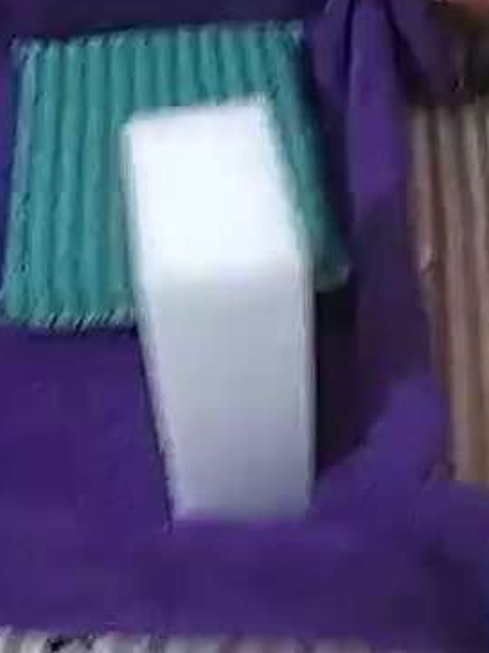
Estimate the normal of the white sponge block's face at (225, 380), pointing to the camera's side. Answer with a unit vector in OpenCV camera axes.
x=0.05, y=0.73, z=-0.68
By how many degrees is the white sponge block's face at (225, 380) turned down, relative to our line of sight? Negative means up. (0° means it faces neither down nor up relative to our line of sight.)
50
